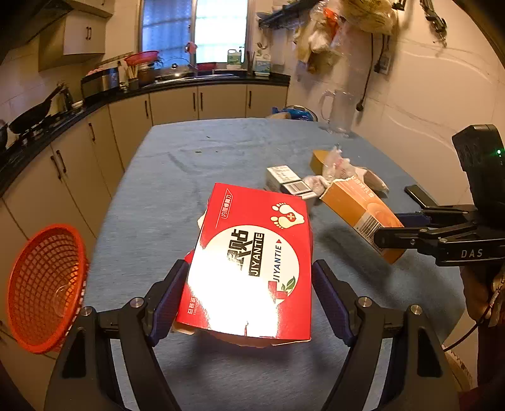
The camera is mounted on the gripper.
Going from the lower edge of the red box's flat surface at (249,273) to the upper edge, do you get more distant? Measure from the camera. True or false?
True.
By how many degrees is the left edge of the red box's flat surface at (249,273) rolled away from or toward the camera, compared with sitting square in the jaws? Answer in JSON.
{"direction": "toward", "degrees": 4}
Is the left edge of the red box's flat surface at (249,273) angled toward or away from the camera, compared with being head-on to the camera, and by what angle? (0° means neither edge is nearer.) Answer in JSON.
{"direction": "toward", "degrees": 5}
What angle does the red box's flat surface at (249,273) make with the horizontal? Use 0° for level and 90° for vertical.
7 degrees.
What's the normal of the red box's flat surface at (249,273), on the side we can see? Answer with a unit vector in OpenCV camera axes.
[0.09, -0.67, -0.74]
